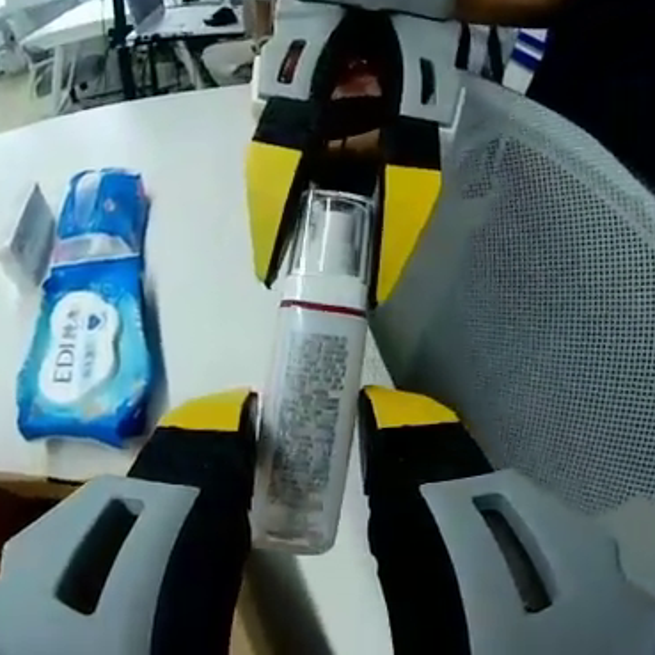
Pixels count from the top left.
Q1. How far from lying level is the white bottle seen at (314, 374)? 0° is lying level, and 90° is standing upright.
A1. 28 deg

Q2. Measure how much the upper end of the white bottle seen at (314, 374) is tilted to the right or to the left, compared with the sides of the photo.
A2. 8 deg right

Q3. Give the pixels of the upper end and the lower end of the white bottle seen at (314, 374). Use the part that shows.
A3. (336, 192) and (288, 552)

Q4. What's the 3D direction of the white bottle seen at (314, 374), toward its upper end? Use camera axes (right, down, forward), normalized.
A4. x=0.12, y=-0.99, z=0.06

